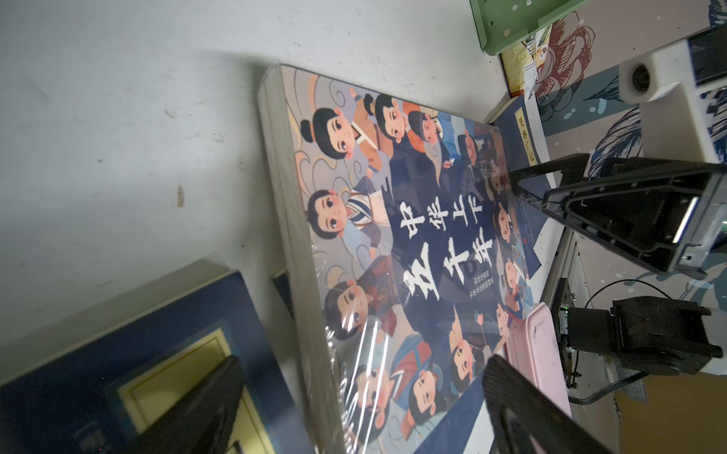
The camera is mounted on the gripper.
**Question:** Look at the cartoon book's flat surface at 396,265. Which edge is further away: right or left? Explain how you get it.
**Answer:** Normal (right, down, forward): x=0.65, y=-0.14, z=-0.75
Result: Right

